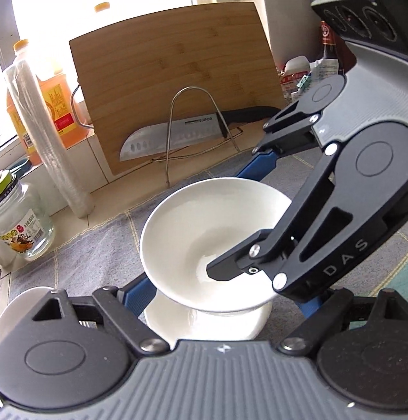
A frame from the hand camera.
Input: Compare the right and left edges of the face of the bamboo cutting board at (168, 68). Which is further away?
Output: The right edge
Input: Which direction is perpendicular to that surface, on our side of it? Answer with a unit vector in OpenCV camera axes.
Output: (0.33, 0.28, -0.90)
